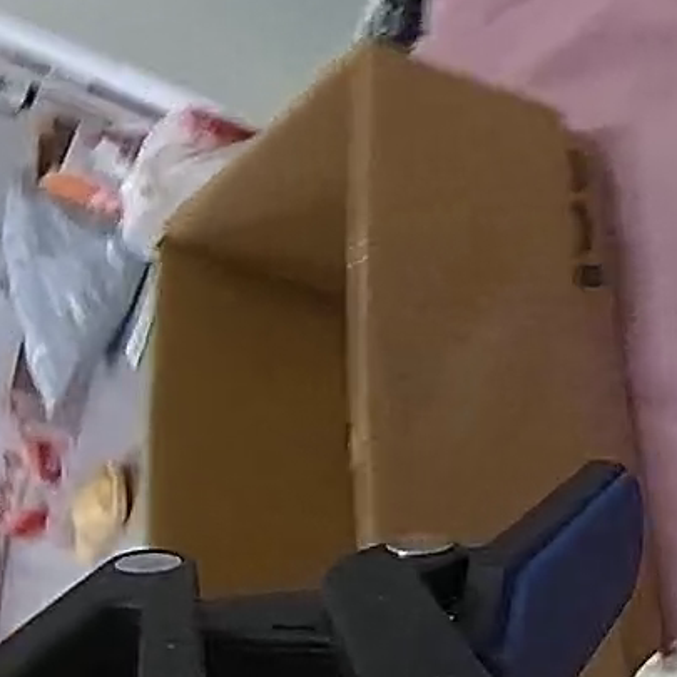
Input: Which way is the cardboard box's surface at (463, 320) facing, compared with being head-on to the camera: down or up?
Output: Up
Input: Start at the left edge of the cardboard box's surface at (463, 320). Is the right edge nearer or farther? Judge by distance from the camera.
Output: Farther
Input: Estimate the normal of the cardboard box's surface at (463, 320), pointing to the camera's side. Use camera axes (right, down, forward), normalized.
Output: x=0.46, y=-0.36, z=-0.81
